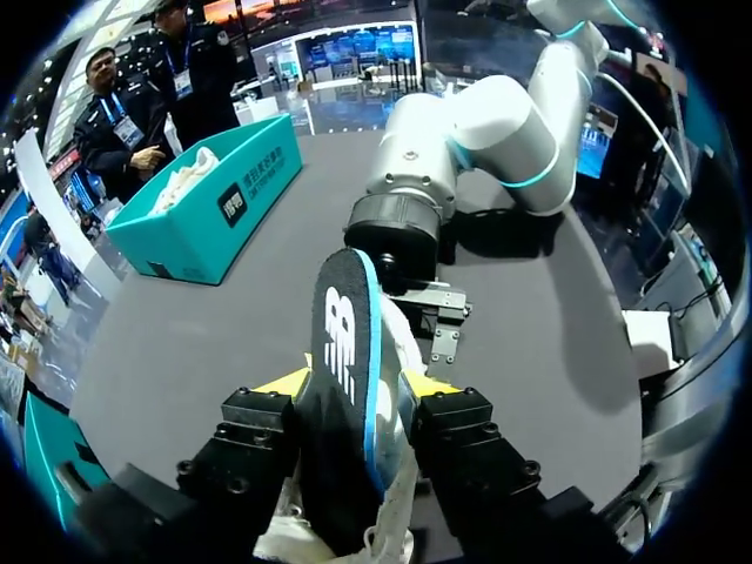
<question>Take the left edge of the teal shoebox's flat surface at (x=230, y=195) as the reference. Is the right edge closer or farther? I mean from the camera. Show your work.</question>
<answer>Normal (right, down, forward): [0.98, 0.10, -0.16]
Result: farther</answer>
